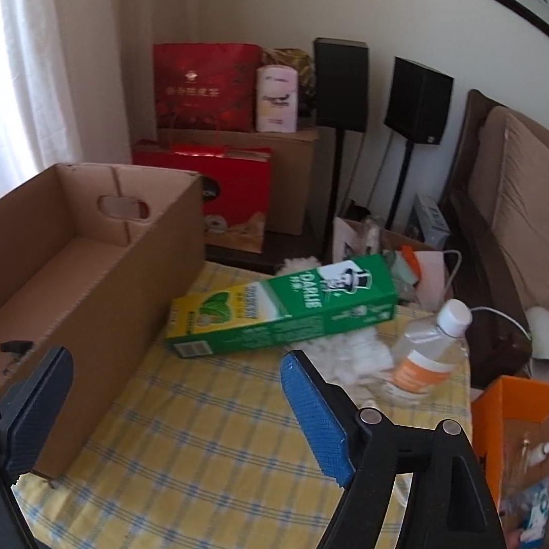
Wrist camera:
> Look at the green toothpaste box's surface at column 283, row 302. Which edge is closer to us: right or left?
right
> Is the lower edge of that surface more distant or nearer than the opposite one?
nearer
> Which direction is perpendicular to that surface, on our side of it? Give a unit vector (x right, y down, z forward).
x=-0.21, y=-0.69, z=-0.69
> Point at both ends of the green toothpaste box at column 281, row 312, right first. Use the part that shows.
column 394, row 283 and column 165, row 334
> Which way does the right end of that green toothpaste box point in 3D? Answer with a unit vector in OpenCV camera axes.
x=0.97, y=-0.23, z=-0.07
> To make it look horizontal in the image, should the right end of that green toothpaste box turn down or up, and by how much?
turn it 13° down
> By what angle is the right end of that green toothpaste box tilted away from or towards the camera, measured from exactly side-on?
5° towards
